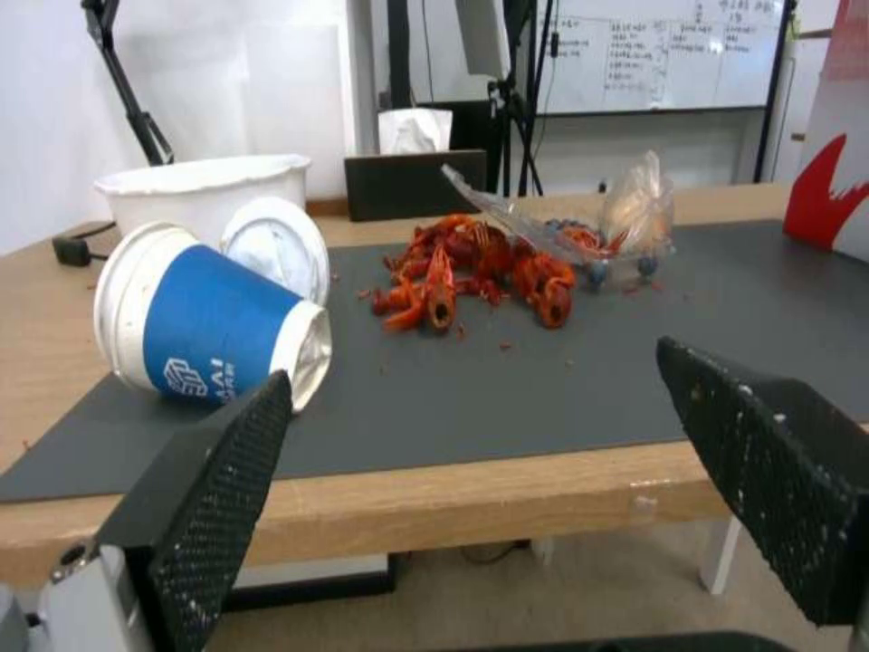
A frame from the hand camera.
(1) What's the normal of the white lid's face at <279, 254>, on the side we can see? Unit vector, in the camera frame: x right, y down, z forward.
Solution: (0.20, 0.06, -0.98)
